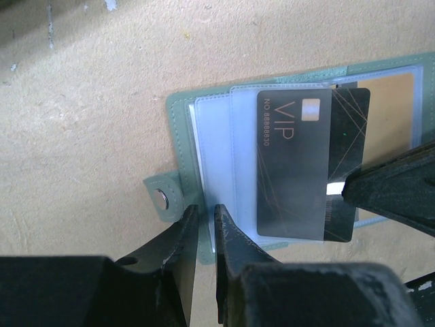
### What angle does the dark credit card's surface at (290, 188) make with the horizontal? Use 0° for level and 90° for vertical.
18°.

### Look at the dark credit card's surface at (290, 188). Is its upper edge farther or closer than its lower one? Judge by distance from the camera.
Closer.

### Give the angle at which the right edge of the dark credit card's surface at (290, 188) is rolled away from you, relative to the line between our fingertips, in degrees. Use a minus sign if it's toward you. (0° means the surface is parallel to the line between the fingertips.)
-8

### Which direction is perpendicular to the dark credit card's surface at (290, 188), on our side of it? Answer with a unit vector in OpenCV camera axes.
[-0.15, 0.28, -0.95]

